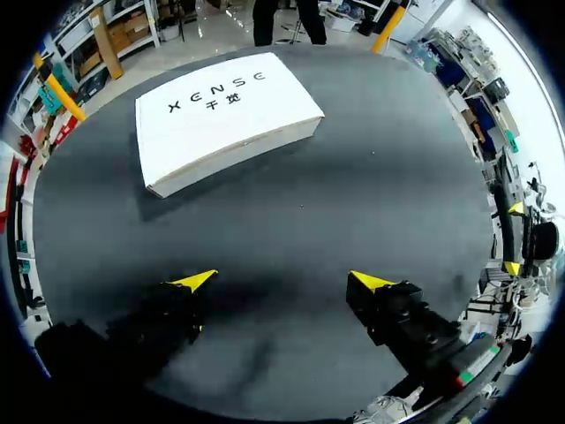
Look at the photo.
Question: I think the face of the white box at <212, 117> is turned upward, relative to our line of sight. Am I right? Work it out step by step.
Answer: Normal (right, down, forward): x=0.15, y=-0.14, z=-0.98
Result: Yes.

